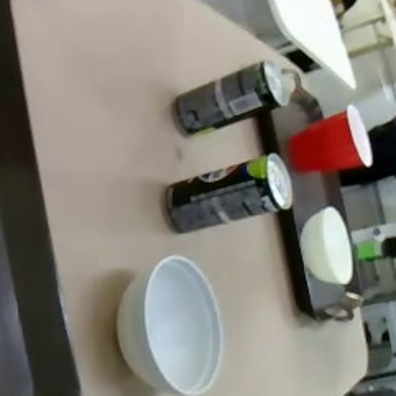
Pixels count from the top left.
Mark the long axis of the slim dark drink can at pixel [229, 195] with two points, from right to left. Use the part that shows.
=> [290, 181] and [168, 210]
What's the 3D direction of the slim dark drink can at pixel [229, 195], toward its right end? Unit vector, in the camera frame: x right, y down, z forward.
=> (0.86, -0.22, -0.46)
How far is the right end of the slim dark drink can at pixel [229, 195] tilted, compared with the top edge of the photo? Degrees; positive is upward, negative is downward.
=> 14
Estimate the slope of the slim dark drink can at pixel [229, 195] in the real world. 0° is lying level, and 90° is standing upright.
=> 88°.
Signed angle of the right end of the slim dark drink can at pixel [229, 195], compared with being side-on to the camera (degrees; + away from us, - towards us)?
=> -25
